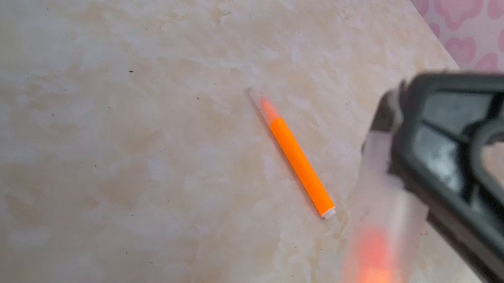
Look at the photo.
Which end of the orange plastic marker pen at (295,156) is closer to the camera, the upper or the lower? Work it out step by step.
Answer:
Ends: upper (253,86); lower (331,217)
Axis, lower to upper (right, down, forward): (-0.44, -0.77, 0.47)
Result: Lower
